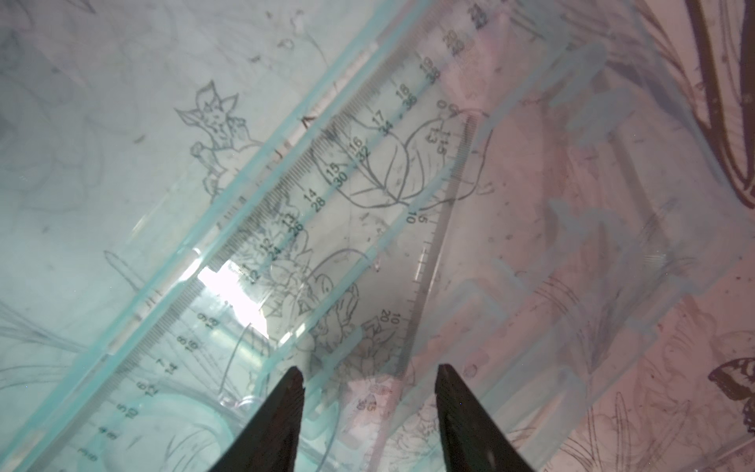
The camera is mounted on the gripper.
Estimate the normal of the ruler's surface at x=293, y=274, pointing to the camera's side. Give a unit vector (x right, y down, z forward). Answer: x=0.15, y=0.20, z=-0.97
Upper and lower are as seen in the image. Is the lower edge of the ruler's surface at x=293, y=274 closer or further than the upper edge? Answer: Further.
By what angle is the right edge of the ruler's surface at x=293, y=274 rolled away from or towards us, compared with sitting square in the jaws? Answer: 7° away from us.
